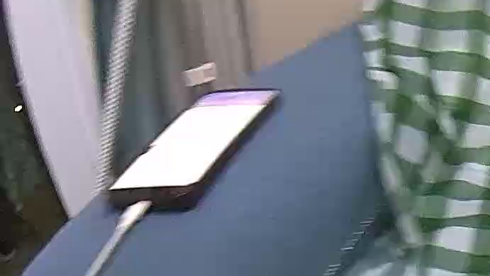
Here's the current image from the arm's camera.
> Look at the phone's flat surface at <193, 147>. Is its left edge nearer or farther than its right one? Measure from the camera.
farther
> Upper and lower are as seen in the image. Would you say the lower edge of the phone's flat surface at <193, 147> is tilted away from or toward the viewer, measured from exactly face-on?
toward
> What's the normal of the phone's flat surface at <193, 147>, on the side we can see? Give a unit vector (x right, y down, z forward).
(-0.14, -0.88, -0.45)
